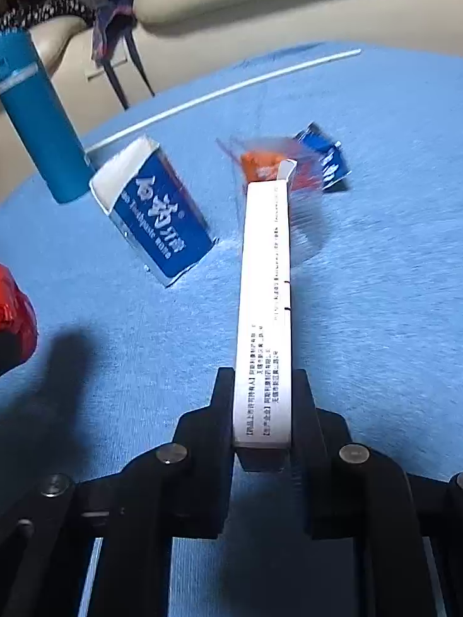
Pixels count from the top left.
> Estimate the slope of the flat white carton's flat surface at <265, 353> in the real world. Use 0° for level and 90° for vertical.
16 degrees
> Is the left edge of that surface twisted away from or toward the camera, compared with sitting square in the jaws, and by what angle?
2 degrees away from the camera
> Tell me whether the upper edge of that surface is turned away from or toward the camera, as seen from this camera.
away from the camera
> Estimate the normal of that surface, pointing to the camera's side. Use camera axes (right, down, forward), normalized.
(-0.08, -0.50, -0.86)
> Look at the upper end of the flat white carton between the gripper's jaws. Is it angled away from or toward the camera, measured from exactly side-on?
away from the camera
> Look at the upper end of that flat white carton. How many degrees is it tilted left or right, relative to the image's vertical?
2 degrees right
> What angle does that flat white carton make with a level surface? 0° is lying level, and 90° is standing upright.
8 degrees
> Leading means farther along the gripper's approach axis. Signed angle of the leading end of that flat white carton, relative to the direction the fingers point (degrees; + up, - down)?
39
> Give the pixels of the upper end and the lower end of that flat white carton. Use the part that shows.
<269, 160> and <260, 449>
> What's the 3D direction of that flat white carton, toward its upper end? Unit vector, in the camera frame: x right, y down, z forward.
(0.07, -0.85, 0.51)
